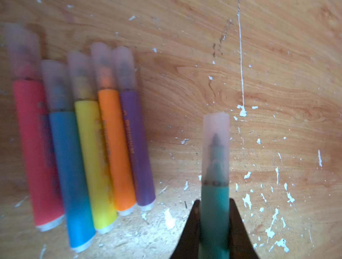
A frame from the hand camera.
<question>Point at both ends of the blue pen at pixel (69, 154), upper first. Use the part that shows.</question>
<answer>(52, 60) and (85, 249)</answer>
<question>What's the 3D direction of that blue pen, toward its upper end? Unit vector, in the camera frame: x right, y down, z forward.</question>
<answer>[-0.17, -0.99, 0.00]</answer>
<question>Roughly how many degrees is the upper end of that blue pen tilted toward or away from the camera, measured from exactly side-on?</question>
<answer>Toward by 2 degrees.</answer>
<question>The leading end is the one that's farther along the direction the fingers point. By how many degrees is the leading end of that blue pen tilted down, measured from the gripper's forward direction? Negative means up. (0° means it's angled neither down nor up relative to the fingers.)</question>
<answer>-64</answer>
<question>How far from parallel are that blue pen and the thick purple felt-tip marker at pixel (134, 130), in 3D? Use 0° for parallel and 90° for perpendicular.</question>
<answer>0 degrees.</answer>
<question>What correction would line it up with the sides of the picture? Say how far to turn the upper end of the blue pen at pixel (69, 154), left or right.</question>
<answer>Turn it right by 10 degrees.</answer>
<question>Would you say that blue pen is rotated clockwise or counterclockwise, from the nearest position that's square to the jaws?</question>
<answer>Counterclockwise.</answer>
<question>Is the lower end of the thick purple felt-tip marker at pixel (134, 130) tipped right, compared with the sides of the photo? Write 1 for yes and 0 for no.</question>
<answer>1</answer>
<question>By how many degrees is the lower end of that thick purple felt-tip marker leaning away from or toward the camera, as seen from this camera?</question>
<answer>Toward by 2 degrees.</answer>
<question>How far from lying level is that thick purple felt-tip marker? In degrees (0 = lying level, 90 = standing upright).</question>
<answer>0 degrees.</answer>
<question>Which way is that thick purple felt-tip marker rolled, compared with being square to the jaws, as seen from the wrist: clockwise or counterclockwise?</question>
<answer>Counterclockwise.</answer>
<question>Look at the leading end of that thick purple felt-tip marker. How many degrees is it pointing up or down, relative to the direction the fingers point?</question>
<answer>Up by 64 degrees.</answer>
